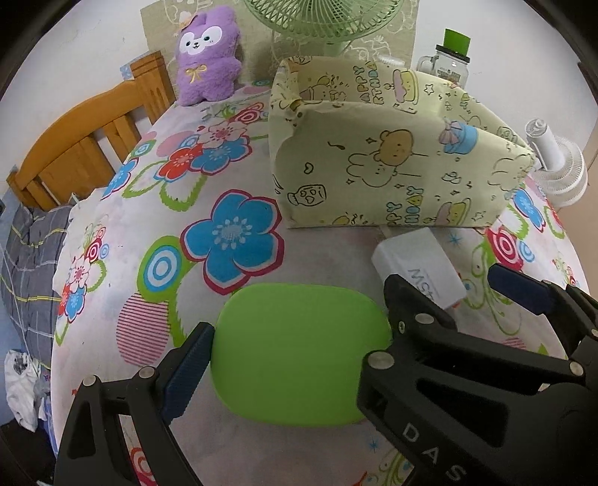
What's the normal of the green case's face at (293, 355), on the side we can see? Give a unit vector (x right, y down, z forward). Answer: (0.00, -0.52, -0.85)
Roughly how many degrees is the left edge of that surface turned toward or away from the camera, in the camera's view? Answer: away from the camera by 1 degree
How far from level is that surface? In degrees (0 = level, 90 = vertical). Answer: 3 degrees
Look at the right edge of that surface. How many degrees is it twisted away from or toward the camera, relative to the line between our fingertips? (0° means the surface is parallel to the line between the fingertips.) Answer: 0 degrees
